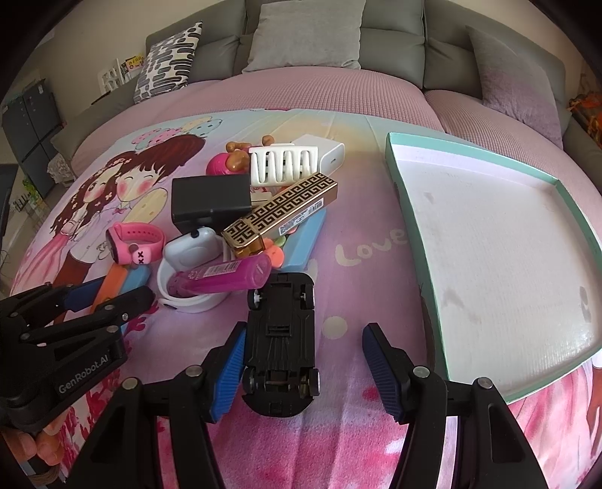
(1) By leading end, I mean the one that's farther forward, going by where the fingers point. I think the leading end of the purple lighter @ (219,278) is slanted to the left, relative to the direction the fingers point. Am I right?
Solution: Yes
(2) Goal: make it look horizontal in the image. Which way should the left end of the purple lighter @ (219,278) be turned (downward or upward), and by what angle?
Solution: Turn it upward by 11°
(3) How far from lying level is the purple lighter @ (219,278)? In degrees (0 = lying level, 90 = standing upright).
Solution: 18°
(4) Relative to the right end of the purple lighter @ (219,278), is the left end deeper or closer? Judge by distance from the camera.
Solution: Deeper
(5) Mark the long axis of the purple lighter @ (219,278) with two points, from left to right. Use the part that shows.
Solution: (166,288) and (272,268)
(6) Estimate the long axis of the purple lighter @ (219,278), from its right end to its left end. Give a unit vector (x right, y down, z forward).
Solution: [-0.92, 0.20, 0.35]
